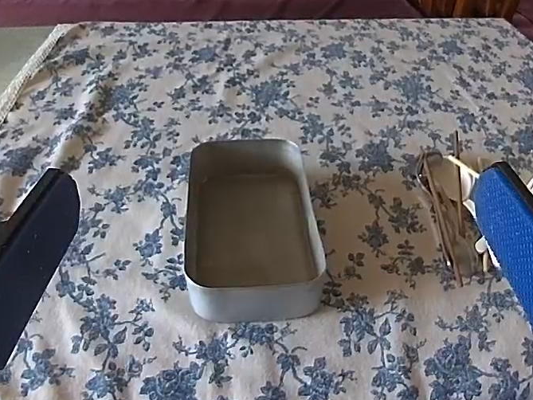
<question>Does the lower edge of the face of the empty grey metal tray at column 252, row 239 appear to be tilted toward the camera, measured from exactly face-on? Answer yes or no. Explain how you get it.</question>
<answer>Normal (right, down, forward): (-0.01, -0.72, -0.69)
Result: Yes</answer>
